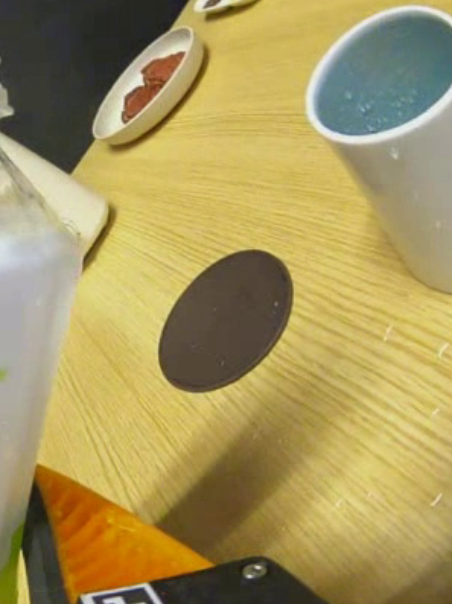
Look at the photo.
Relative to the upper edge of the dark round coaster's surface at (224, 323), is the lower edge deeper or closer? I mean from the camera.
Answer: closer
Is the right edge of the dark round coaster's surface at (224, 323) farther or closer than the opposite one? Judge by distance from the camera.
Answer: closer
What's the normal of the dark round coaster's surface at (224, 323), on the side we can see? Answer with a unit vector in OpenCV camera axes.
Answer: [-0.61, -0.47, -0.63]
